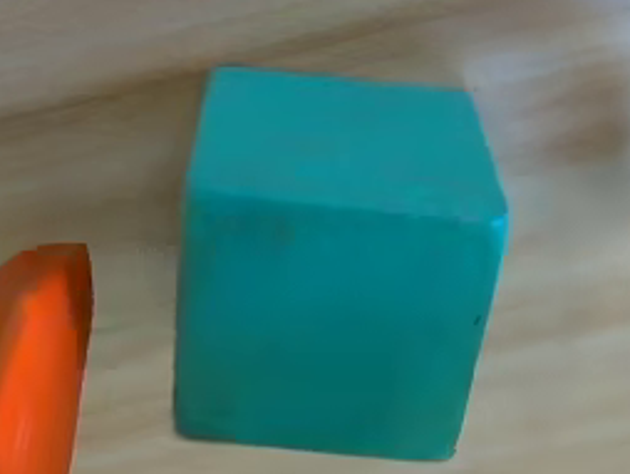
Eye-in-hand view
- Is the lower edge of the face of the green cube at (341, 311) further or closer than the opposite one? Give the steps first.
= Normal (right, down, forward): (-0.02, 0.49, -0.87)
Result: Further.
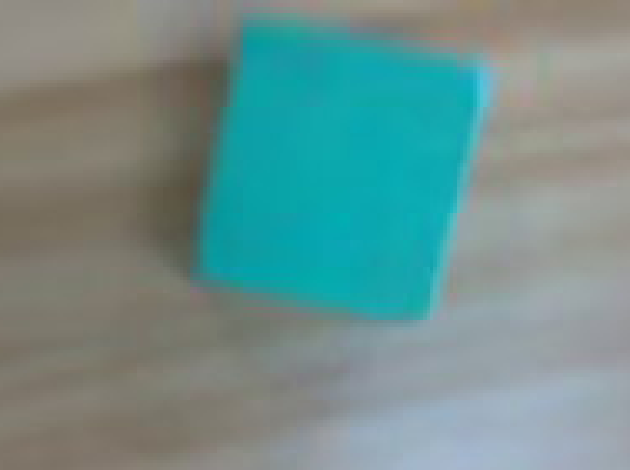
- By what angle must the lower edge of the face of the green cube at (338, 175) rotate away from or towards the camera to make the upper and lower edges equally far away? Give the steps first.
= Normal (right, down, forward): (0.08, -0.07, -0.99)
Result: Turn it 6 degrees away from the camera.
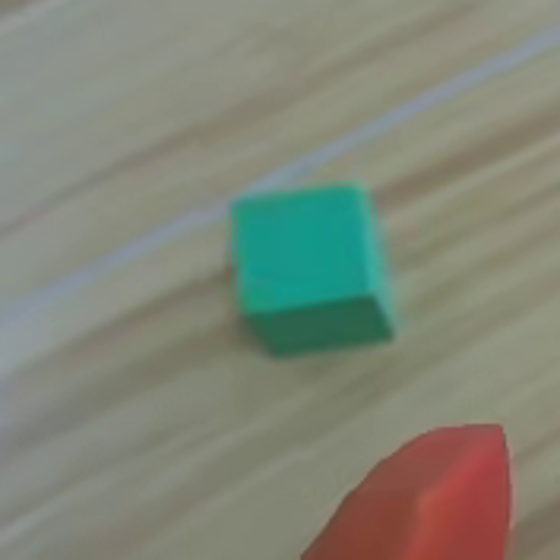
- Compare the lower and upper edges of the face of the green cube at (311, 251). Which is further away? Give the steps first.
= Normal (right, down, forward): (-0.24, -0.39, -0.89)
Result: The upper edge.
